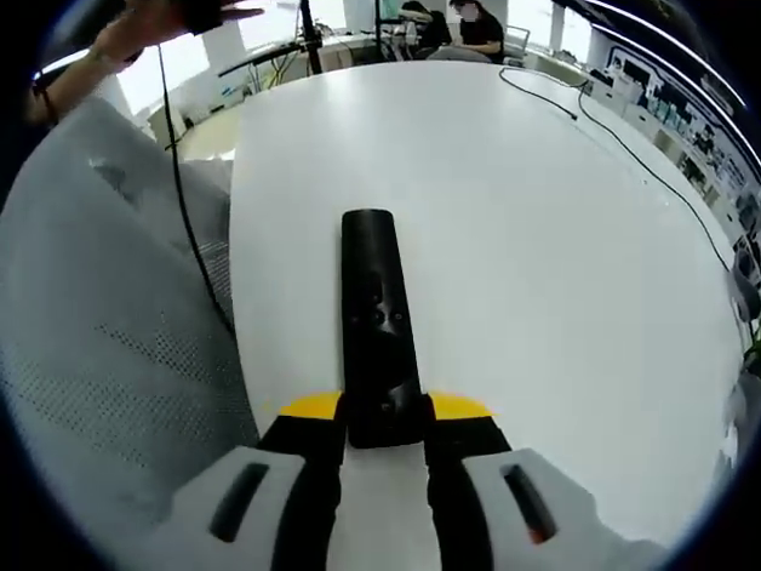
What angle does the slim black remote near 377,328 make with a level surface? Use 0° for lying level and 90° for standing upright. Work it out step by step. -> Ends: lower 387,446; upper 370,210
Axis, upper to lower (right, down, forward): x=0.07, y=0.89, z=-0.46
Up: x=-0.07, y=-0.50, z=-0.86
Result: 3°.
